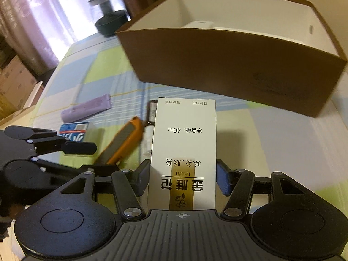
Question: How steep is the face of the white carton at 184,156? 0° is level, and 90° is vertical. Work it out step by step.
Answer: Normal (right, down, forward): (-0.07, -0.33, -0.94)
Up: (-0.22, -0.51, -0.83)
Result: 15 degrees

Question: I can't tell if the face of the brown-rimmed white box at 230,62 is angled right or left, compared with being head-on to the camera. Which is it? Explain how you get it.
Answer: Normal (right, down, forward): (-0.40, 0.84, -0.37)
Result: Left

